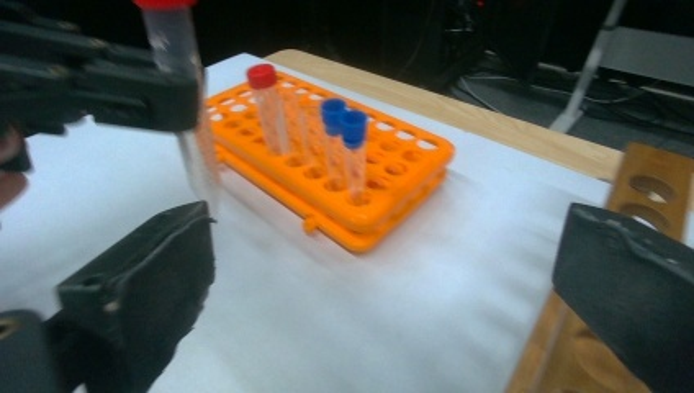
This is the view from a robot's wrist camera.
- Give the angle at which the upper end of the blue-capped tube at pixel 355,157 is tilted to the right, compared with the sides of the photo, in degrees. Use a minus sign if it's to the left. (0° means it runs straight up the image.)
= -3
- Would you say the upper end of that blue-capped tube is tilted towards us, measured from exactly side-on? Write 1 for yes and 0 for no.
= 1
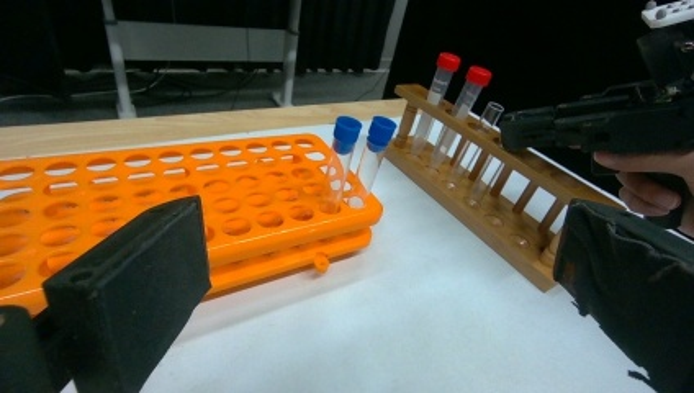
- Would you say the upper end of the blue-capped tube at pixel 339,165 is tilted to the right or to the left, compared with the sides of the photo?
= To the right.
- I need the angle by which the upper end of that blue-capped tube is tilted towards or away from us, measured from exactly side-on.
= 36 deg towards us.
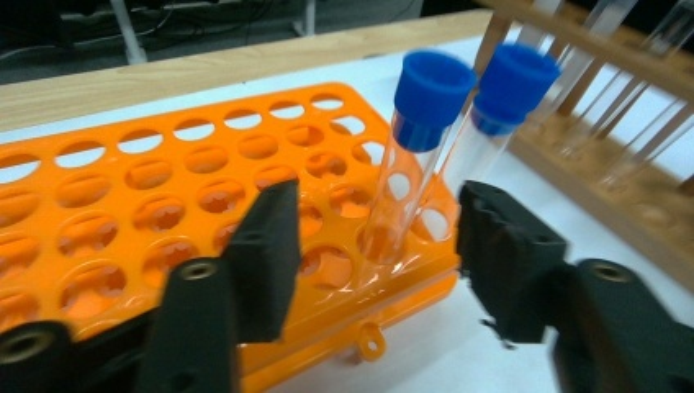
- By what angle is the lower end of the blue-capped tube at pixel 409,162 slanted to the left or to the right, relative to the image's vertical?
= 17 deg to the left.
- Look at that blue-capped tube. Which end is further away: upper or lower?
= The lower end.
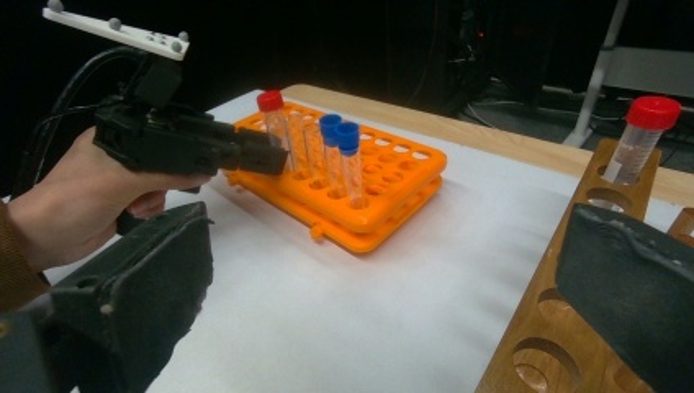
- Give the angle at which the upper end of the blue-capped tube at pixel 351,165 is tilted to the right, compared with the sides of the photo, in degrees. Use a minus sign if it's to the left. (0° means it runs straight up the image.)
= -8
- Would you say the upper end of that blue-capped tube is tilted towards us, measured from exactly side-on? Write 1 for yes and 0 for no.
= 1
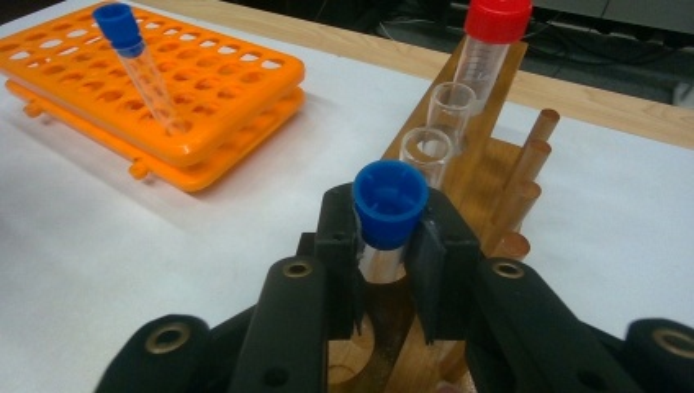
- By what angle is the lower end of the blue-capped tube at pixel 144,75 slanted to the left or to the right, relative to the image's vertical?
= 28 deg to the right.
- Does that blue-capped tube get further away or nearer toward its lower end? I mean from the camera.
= Further away.
